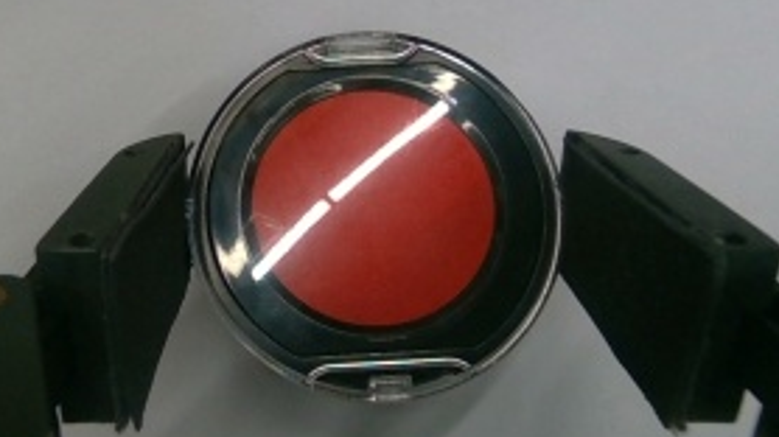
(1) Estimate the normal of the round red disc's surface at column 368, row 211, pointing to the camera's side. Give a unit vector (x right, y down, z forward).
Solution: x=0.10, y=-0.20, z=-0.97
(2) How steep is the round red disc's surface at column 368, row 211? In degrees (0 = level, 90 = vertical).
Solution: 5 deg.
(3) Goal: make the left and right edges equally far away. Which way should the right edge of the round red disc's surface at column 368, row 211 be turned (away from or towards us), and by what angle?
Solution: Turn it 4 deg towards us.
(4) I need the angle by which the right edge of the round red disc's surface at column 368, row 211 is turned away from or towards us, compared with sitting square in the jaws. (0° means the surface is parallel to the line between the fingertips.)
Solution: 1 deg towards.
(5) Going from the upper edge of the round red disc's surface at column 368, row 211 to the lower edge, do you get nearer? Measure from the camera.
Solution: Yes.
